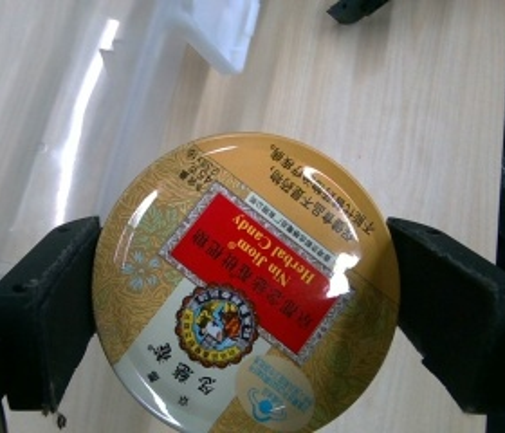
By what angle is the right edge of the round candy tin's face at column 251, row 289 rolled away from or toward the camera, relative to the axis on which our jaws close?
away from the camera by 2 degrees
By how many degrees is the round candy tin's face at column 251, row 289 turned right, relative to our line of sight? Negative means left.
9
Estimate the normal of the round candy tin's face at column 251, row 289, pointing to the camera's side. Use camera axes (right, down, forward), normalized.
[0.15, -0.07, -0.99]
